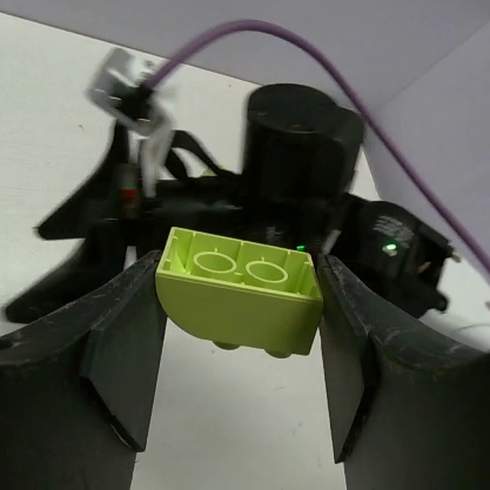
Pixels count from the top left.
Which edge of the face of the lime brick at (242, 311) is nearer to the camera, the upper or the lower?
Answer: the upper edge
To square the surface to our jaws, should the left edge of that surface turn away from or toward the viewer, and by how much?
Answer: turn it 1 deg toward the viewer
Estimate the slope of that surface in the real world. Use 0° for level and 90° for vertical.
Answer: 65 deg
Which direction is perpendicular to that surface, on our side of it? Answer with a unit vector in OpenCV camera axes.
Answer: x=-0.05, y=0.52, z=-0.85
